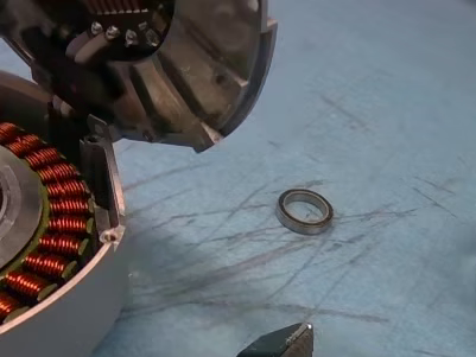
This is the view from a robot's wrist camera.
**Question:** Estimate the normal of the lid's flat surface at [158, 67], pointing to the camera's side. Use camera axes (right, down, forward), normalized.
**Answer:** (-0.31, 0.51, -0.80)

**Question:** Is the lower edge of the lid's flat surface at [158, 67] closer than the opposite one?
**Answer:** no

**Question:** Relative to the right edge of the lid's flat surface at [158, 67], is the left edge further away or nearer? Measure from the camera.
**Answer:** further away

